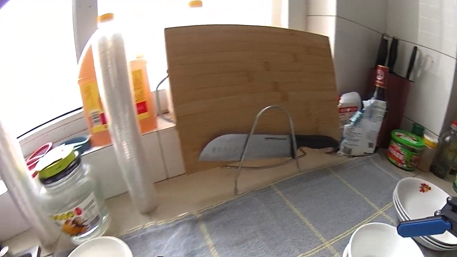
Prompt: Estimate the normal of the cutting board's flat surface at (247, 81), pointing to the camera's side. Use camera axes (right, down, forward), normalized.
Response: [0.36, 0.01, -0.93]

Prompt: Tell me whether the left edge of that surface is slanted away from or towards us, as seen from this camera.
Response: Towards.

